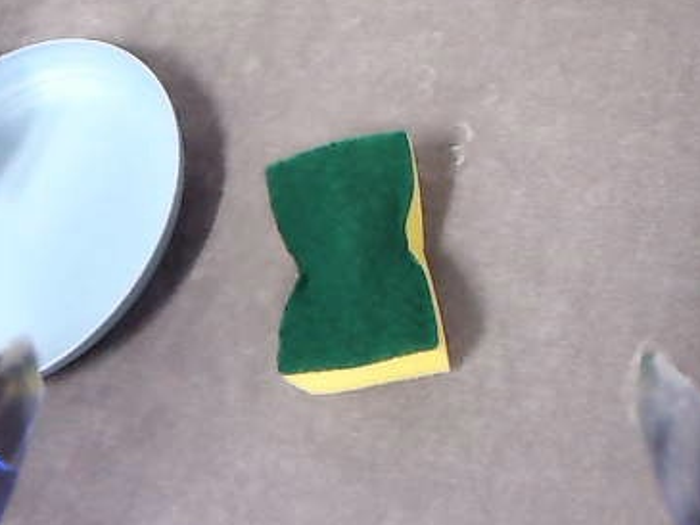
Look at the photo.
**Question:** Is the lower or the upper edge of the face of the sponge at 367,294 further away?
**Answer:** Upper

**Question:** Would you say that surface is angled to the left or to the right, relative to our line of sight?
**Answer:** Left

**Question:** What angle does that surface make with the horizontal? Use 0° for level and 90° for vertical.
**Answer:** 2°

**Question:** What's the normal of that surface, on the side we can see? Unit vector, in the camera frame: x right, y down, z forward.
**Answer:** [-0.33, -0.32, -0.89]

